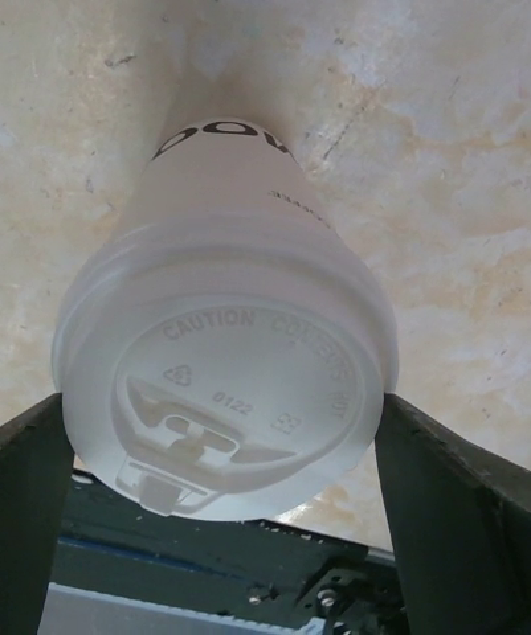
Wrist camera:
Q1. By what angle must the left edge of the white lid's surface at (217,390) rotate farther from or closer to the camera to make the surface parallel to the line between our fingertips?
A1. Turn it farther from the camera by 2°

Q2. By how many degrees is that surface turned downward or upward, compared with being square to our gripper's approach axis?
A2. Up by 19°

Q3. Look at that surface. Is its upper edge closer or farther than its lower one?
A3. Closer

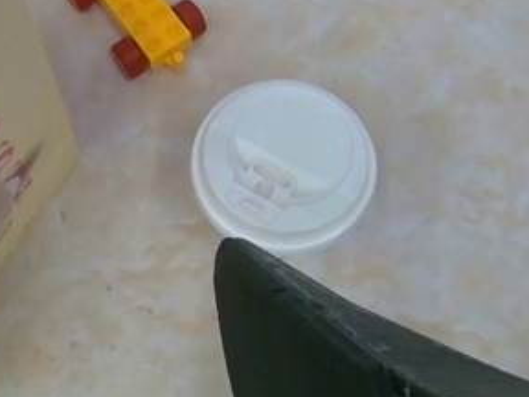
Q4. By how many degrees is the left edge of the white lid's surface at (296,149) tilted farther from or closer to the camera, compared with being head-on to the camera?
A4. Closer by 5°

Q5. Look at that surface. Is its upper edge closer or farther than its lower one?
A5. Farther

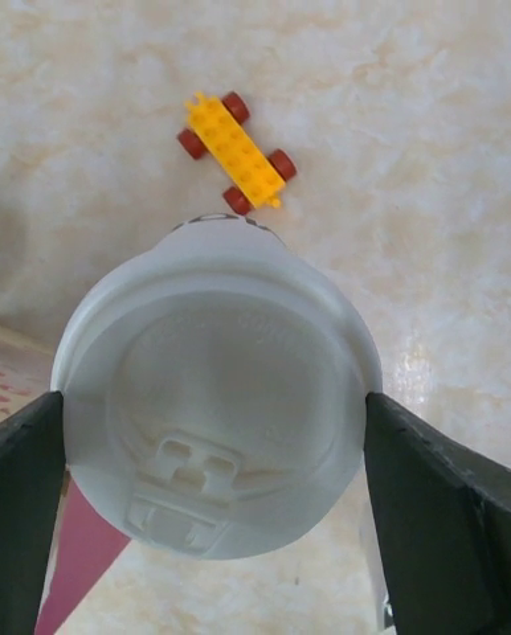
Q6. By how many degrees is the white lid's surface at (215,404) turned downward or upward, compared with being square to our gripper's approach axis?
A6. Up by 45°

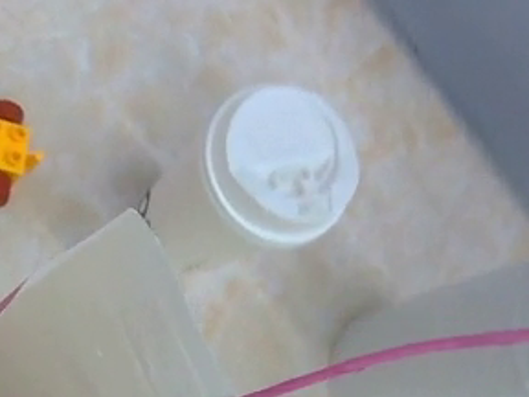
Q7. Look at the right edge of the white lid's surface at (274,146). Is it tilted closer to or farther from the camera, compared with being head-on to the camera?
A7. Farther

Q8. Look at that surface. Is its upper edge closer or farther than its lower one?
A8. Farther

